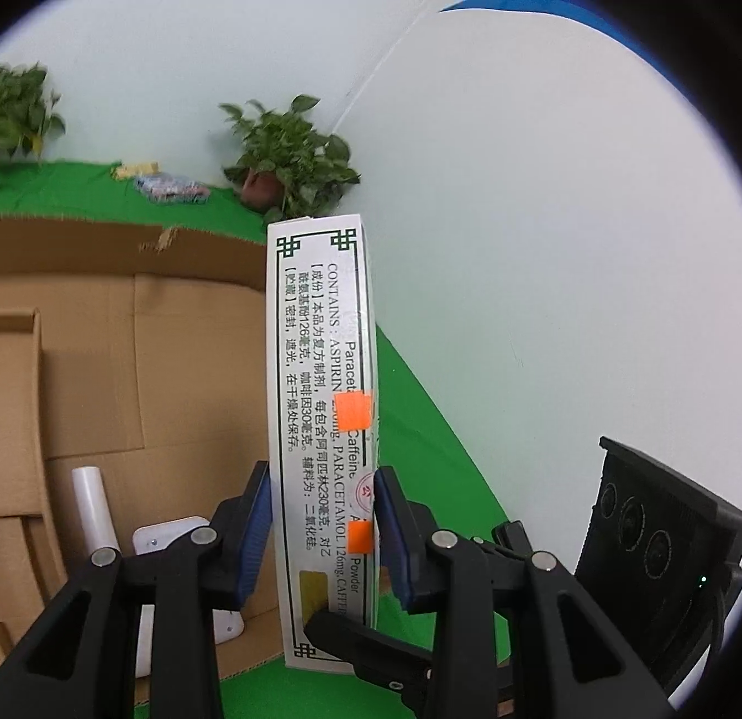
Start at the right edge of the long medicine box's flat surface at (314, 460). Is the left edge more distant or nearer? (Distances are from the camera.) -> More distant
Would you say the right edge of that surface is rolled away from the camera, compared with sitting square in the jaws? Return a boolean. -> False
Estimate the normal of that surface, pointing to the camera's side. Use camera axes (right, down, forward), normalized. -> x=-0.17, y=-0.07, z=-0.98
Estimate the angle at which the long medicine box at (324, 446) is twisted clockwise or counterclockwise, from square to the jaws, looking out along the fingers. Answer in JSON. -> {"direction": "counterclockwise", "degrees": 2}
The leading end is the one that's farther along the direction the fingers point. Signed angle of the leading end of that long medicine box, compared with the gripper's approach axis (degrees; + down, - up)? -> -74
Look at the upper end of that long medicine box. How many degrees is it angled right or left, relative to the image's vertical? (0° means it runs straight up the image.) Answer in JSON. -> {"direction": "left", "degrees": 2}
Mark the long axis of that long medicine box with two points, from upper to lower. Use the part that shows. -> (316, 215) and (332, 674)
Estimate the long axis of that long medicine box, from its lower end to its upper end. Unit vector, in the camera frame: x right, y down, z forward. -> x=-0.04, y=-1.00, z=0.07
